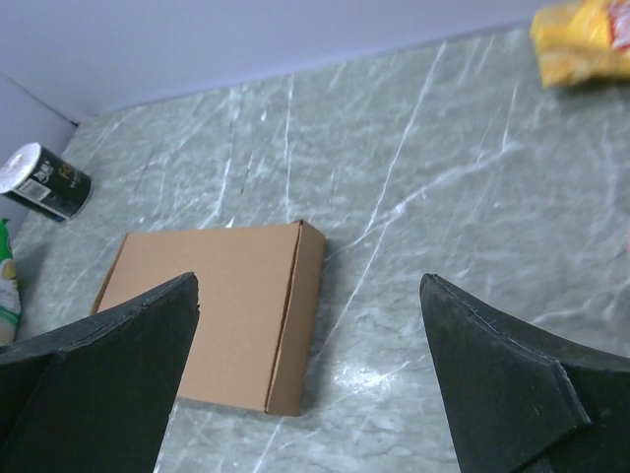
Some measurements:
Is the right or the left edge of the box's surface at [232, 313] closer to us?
the right edge
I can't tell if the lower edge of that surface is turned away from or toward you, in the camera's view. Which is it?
toward me
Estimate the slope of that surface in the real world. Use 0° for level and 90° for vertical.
1 deg
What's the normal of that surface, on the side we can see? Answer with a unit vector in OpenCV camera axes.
(-0.38, -0.43, -0.82)
